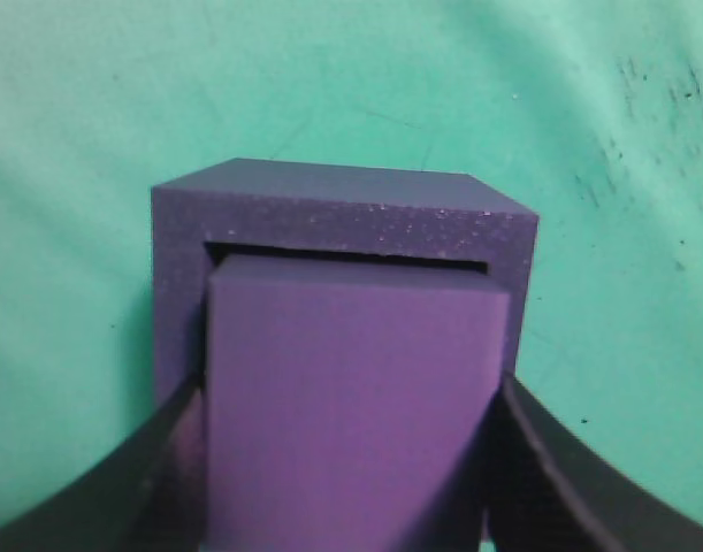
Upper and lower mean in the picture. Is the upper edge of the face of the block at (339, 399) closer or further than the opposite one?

closer

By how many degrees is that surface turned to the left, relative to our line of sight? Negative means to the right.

-2

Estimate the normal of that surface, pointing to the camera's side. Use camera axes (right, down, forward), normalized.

x=0.05, y=0.18, z=-0.98

